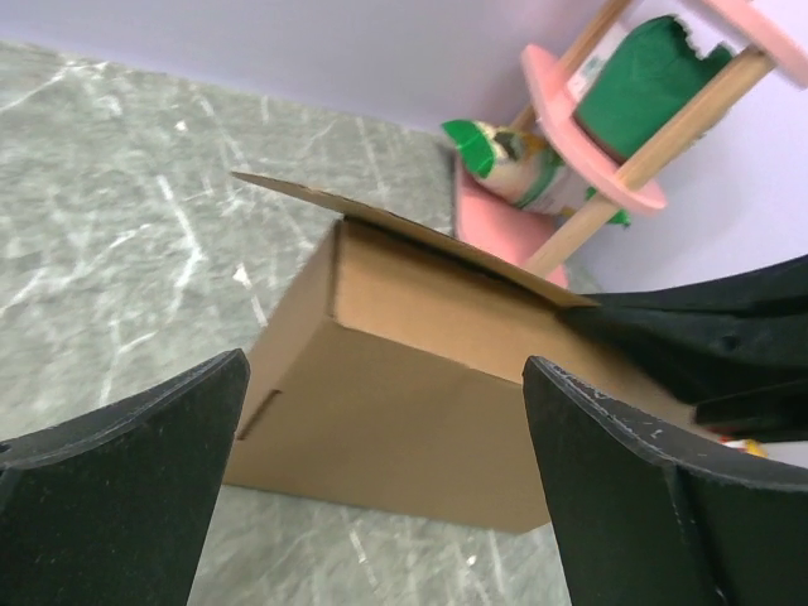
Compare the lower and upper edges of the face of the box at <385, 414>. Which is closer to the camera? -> upper
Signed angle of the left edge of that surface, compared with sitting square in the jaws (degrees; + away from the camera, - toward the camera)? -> -1
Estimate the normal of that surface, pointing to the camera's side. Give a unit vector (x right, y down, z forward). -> x=0.01, y=0.74, z=-0.67
